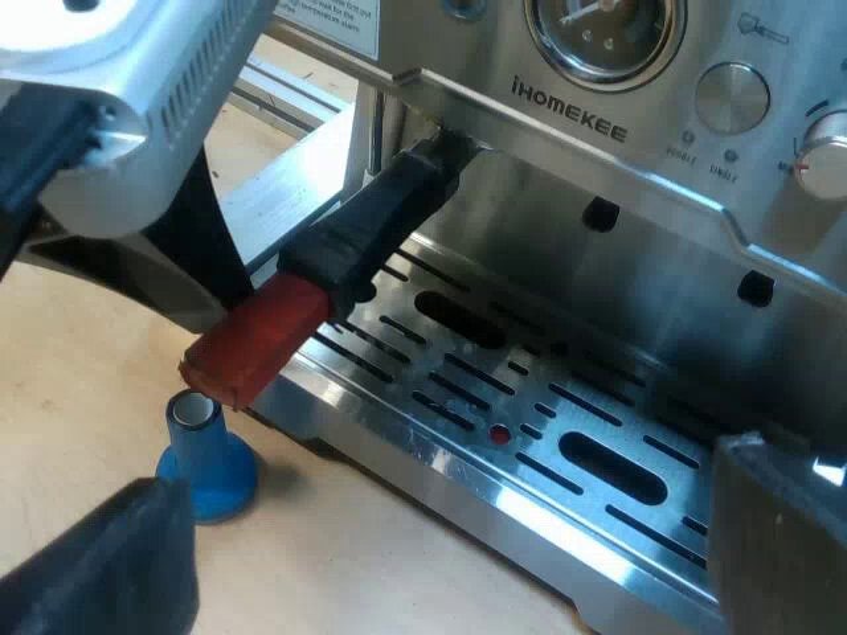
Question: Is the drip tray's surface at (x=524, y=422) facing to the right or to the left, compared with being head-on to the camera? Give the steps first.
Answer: Normal (right, down, forward): (0.09, -0.65, -0.76)
Result: Right

